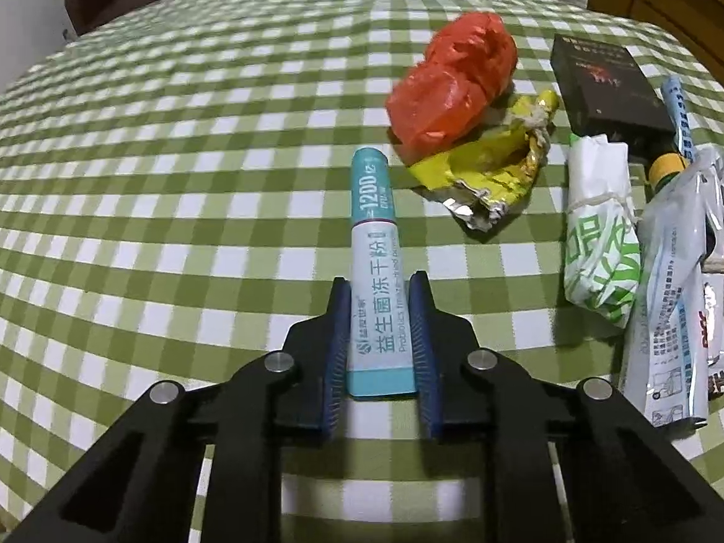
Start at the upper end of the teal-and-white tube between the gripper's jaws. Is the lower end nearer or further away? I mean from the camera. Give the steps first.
Ends: lower (384, 398); upper (370, 147)
Axis, upper to lower (right, down, forward): [0.03, 0.94, -0.34]
Result: Nearer.
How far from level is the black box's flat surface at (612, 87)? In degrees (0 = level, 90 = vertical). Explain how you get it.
Normal (right, down, forward): [-0.08, -0.47, -0.88]
Up: [-0.09, -0.46, -0.88]
Result: 1°.
